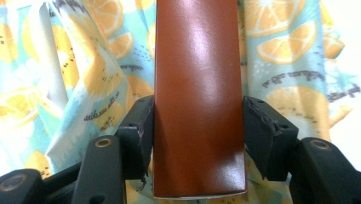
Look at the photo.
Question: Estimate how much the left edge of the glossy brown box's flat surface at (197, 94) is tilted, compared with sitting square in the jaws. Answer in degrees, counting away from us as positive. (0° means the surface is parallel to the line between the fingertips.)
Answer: -1

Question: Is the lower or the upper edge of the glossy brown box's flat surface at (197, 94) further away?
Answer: the upper edge

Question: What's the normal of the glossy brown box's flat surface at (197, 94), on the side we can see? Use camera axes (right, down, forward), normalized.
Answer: x=0.02, y=-0.17, z=-0.98

